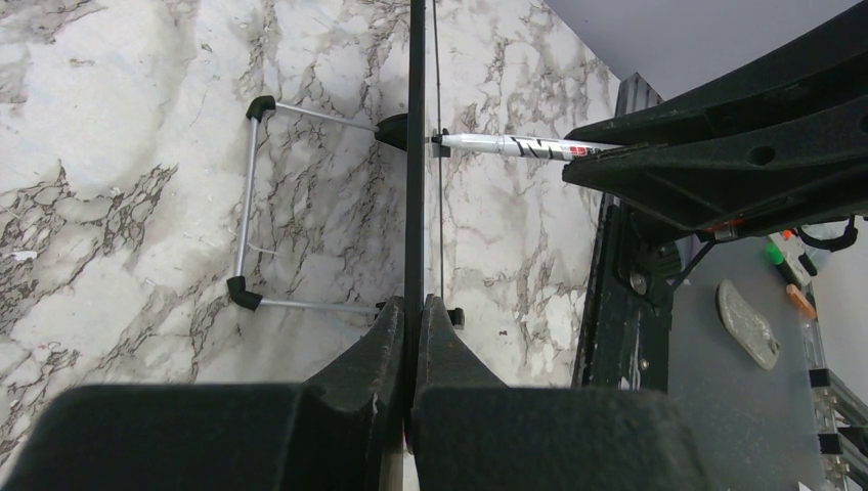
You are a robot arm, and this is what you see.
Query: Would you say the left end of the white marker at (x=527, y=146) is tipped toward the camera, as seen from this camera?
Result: Yes.
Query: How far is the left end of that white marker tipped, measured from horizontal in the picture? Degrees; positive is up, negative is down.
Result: 4
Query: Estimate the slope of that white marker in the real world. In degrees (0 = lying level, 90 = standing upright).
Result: 27°.
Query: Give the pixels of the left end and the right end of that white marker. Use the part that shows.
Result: (x=441, y=141) and (x=619, y=153)
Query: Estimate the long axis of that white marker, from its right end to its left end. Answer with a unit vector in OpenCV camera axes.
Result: x=-0.99, y=-0.04, z=-0.09
